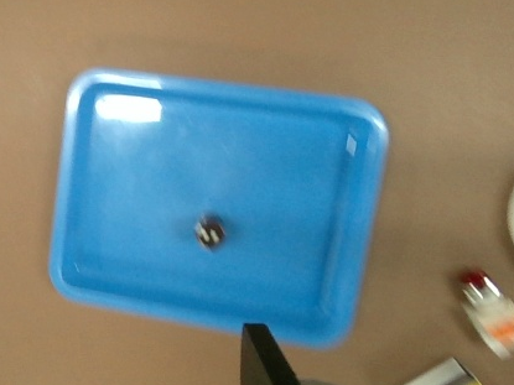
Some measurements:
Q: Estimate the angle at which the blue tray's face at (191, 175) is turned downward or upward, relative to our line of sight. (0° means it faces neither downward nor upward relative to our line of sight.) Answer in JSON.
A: {"direction": "down", "degrees": 6}
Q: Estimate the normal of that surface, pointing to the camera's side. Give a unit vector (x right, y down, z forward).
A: [0.09, 0.15, -0.98]
